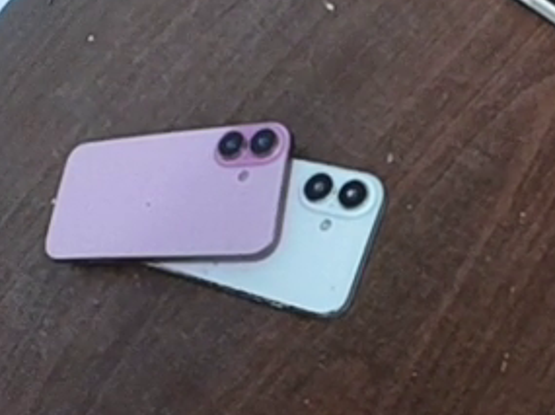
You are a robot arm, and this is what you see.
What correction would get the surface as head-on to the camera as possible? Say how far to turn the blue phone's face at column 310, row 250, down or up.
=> Turn it down by 20°
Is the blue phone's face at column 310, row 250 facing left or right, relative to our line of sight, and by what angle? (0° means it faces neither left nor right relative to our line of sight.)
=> Left by 21°
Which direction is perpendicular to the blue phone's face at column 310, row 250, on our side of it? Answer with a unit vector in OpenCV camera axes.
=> x=-0.38, y=-0.38, z=-0.84
